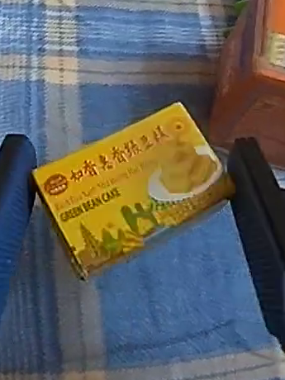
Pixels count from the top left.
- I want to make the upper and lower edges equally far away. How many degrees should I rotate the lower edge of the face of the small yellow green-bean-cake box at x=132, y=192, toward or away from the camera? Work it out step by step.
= Normal (right, down, forward): (0.07, -0.26, -0.96)
Result: turn it 15° away from the camera
